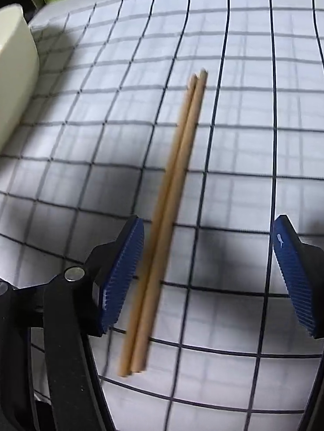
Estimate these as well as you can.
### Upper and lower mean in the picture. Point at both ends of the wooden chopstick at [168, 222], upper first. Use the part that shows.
[205, 70] and [137, 373]

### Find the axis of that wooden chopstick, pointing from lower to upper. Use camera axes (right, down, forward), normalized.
[0.23, -0.95, 0.22]

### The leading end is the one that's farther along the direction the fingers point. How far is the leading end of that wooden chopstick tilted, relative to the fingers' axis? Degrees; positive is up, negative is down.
49

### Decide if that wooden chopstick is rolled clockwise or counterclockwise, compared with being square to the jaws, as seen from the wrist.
clockwise

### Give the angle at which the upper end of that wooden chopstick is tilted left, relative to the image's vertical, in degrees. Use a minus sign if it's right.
-13

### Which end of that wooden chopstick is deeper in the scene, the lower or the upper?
the upper end

